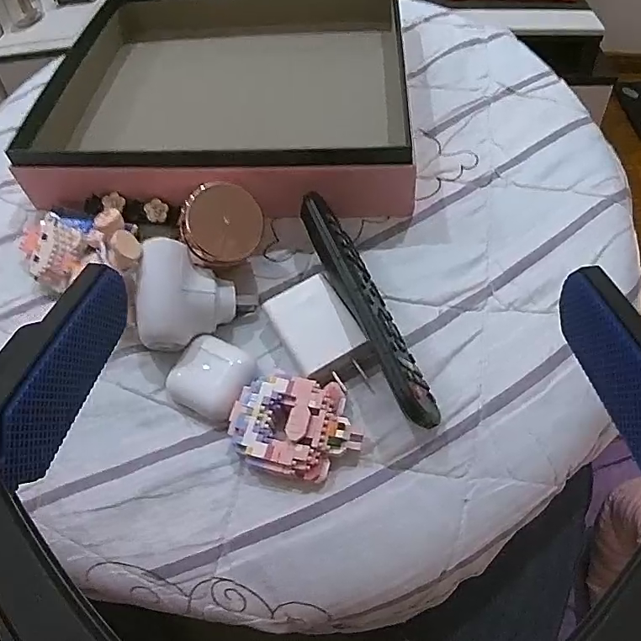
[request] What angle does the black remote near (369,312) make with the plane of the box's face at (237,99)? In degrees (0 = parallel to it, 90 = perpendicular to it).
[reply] 3°
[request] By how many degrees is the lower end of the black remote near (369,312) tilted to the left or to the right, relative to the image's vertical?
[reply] 28° right
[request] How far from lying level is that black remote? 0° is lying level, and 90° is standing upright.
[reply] 4°
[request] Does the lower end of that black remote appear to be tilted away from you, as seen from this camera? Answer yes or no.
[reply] no
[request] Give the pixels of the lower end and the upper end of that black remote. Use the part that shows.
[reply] (433,427) and (307,194)
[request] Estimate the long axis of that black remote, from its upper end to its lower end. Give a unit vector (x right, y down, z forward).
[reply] x=0.39, y=0.84, z=-0.38
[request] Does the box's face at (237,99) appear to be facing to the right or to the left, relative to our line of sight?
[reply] left
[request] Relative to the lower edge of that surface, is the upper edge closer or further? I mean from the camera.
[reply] further
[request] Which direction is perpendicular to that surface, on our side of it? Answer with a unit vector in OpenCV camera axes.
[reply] x=-0.08, y=-0.43, z=-0.90
